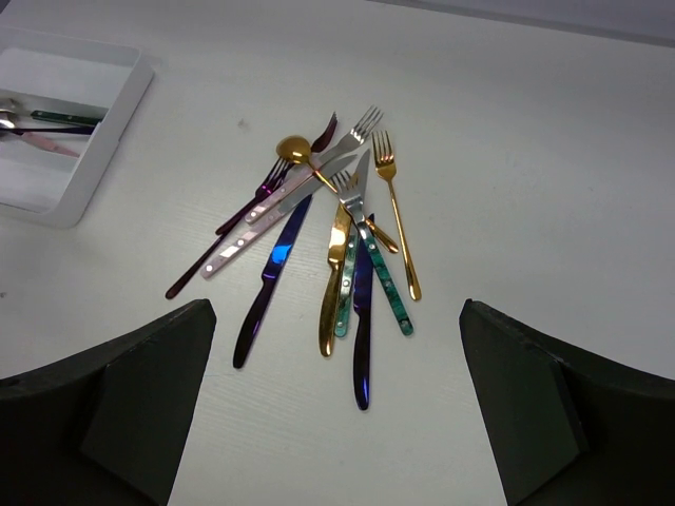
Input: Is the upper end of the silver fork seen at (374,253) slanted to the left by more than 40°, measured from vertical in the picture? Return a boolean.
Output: false
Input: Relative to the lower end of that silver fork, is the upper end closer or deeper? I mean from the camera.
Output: deeper
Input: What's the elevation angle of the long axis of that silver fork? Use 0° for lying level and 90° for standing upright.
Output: 1°
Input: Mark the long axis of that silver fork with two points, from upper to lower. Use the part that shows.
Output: (339,172) and (410,335)
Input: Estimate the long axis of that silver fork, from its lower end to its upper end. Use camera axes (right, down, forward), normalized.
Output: [-0.34, -0.86, 0.37]
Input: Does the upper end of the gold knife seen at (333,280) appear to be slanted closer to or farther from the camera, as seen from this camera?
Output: farther from the camera
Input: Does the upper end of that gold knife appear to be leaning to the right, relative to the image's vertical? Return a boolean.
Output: true
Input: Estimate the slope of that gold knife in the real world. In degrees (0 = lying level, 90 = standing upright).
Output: 1°
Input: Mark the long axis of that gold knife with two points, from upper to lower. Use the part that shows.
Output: (344,206) and (322,356)
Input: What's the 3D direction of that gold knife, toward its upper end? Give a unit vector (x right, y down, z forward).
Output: [0.13, -0.94, 0.32]
